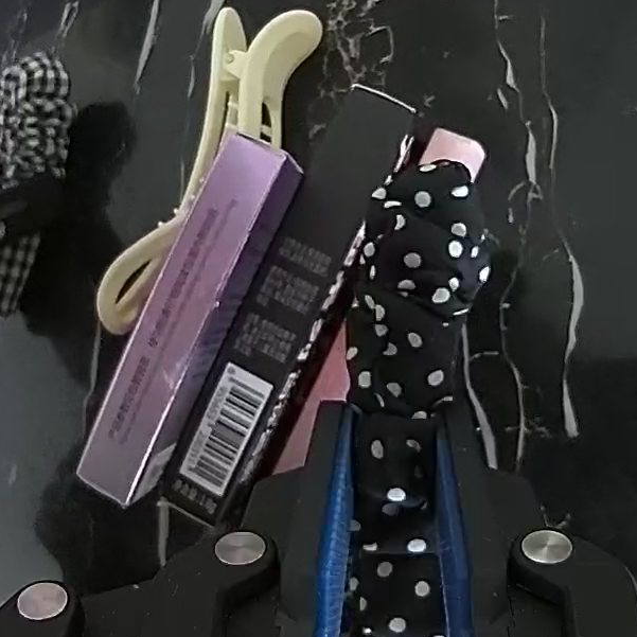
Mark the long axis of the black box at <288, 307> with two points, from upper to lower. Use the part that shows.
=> <390, 97> and <192, 518>
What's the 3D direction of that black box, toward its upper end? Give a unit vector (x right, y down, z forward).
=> x=0.43, y=-0.90, z=-0.06
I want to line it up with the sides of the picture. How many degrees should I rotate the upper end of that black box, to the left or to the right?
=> turn it left by 25 degrees
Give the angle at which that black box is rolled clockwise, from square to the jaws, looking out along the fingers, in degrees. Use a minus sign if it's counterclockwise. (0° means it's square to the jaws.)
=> 27
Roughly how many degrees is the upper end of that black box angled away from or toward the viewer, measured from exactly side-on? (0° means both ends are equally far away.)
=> toward by 4 degrees
